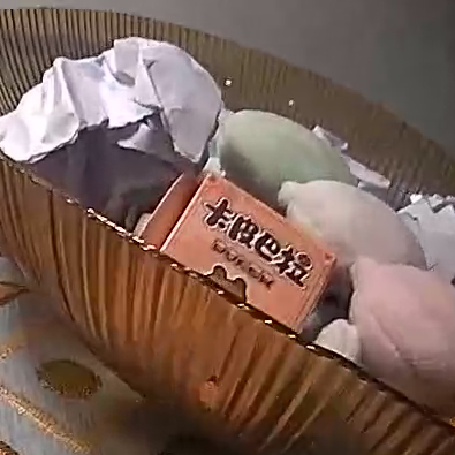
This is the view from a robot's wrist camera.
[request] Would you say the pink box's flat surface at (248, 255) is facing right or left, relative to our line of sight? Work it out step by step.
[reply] Normal (right, down, forward): (0.19, -0.47, -0.87)
Result: right
